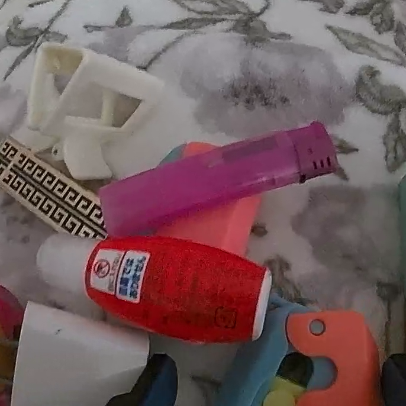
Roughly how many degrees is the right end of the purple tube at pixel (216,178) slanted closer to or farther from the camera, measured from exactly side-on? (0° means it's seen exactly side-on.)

4° farther from the camera

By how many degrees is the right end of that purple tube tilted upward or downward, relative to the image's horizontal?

18° upward

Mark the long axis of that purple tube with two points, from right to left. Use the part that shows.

(333,144) and (102,219)

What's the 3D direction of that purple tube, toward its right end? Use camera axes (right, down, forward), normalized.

x=0.95, y=-0.32, z=0.01

